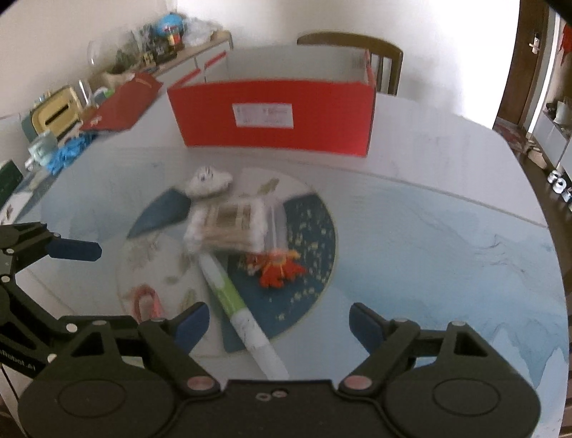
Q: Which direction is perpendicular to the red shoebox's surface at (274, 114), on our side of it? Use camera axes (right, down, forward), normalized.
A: [-0.23, 0.78, -0.58]
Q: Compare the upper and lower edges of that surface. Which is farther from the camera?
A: The lower edge.
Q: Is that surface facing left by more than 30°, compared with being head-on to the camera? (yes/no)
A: No.
